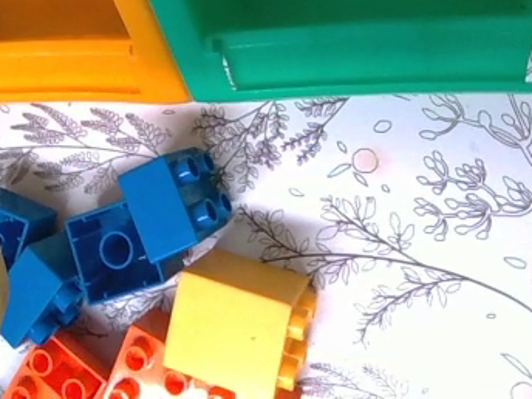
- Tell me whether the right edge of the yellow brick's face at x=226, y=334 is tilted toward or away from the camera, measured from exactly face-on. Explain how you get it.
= Normal (right, down, forward): [-0.25, 0.13, -0.96]
Result: toward
